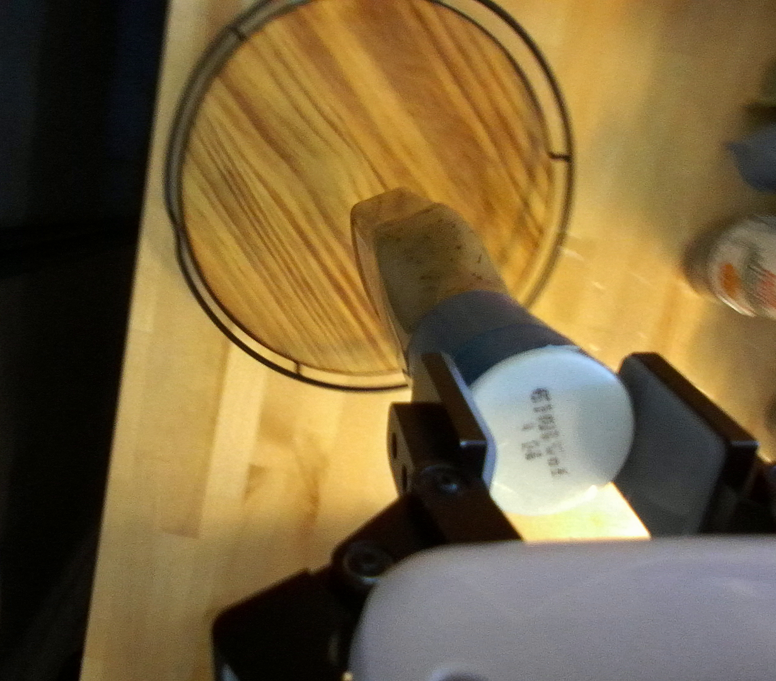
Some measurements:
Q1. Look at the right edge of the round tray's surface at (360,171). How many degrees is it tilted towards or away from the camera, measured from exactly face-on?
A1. away from the camera by 5°

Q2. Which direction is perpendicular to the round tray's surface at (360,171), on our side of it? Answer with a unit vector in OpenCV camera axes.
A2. [0.13, 0.23, -0.97]

